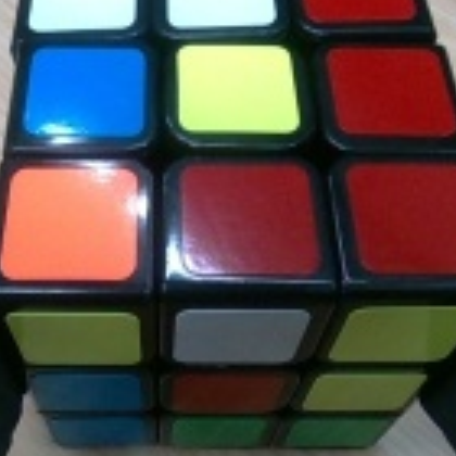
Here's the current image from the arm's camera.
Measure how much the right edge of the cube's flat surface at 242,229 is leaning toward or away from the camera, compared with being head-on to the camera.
8° away from the camera
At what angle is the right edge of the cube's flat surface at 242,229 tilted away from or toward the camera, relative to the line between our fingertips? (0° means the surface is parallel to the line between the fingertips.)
0°
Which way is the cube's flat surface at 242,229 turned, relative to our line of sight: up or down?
up
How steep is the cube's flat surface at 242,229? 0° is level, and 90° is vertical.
3°
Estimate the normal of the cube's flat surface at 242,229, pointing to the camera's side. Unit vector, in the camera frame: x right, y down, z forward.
[0.10, -0.51, -0.86]
